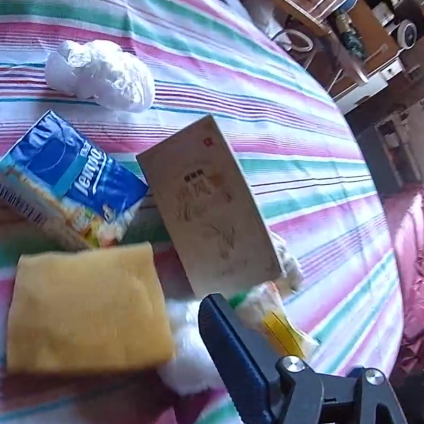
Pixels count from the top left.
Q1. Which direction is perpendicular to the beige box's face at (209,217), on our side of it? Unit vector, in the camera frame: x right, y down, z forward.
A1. [-0.15, 0.06, -0.99]

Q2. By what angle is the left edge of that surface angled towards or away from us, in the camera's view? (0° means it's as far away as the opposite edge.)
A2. Away from us by 9 deg.

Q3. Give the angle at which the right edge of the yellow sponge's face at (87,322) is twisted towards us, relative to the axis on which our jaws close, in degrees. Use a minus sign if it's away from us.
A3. -1

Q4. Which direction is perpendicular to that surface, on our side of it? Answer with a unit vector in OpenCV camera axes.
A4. [0.40, -0.27, -0.88]

